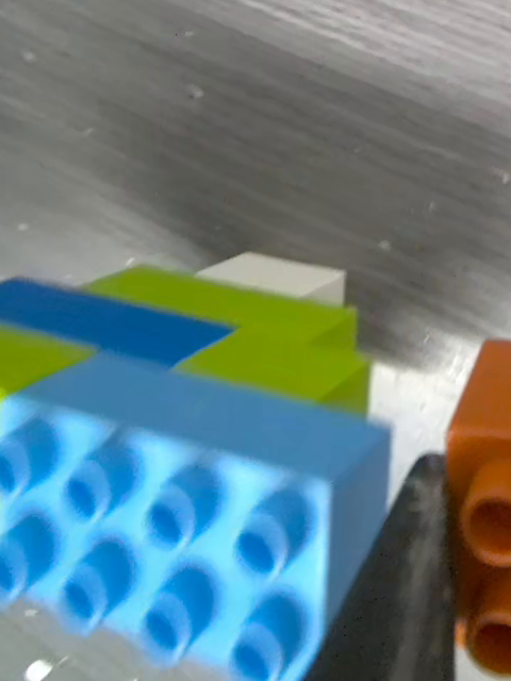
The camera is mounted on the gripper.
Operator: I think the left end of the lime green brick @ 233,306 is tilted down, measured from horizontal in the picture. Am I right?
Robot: no
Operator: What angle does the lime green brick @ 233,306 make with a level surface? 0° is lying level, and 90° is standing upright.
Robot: 6°
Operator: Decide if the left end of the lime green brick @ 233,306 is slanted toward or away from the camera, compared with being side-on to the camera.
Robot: away from the camera
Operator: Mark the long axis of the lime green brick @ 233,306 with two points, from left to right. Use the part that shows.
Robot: 90,276 and 359,332
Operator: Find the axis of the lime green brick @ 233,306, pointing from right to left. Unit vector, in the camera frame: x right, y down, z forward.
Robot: [-0.83, -0.23, 0.51]
